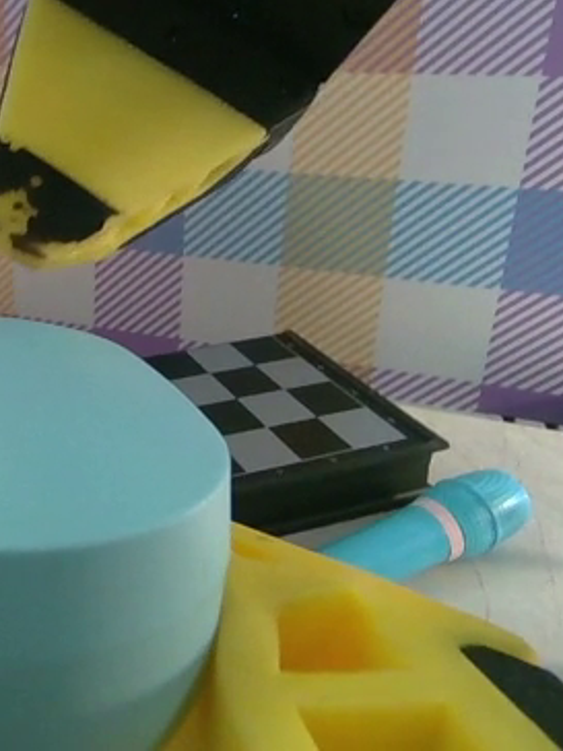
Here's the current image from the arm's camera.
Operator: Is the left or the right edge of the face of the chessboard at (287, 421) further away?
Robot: right
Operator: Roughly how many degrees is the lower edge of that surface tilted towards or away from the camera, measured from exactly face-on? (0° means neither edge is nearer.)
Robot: 58° towards
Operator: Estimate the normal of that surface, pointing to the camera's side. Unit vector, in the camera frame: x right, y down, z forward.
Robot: x=0.10, y=-0.87, z=-0.48
